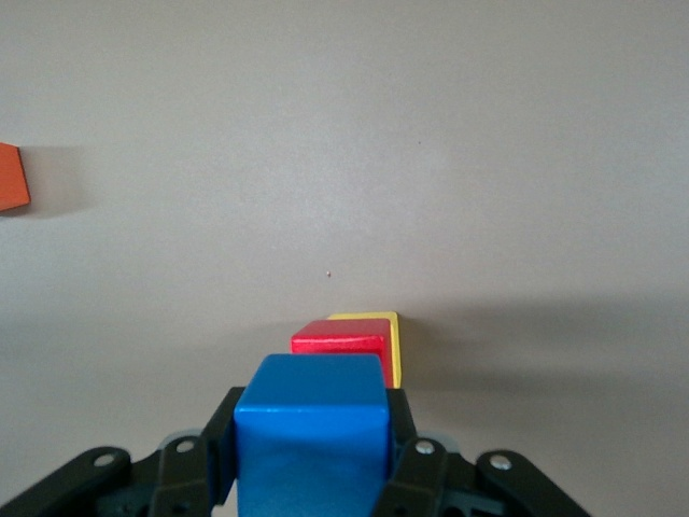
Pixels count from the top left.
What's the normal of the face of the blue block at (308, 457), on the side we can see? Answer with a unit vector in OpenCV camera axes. x=0.00, y=0.10, z=-1.00
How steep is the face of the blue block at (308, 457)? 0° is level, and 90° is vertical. 9 deg
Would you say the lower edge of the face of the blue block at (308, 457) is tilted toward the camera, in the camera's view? No
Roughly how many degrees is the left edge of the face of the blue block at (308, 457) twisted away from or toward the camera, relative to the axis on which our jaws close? 0 deg
